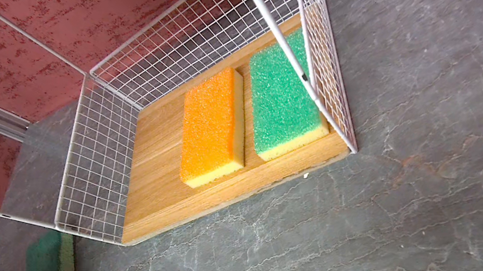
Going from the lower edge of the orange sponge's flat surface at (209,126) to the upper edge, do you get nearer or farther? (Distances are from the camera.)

farther

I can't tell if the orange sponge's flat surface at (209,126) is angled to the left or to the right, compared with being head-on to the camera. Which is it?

left

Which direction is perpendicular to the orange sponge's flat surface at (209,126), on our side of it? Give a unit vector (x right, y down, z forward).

(-0.61, -0.49, -0.62)

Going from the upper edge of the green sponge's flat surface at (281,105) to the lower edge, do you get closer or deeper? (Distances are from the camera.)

closer

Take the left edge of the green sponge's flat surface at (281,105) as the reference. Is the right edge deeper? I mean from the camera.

nope

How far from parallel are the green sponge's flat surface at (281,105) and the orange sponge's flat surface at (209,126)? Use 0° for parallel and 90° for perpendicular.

0°

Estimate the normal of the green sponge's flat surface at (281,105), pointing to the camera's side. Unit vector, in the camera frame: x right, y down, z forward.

(-0.61, -0.49, -0.62)

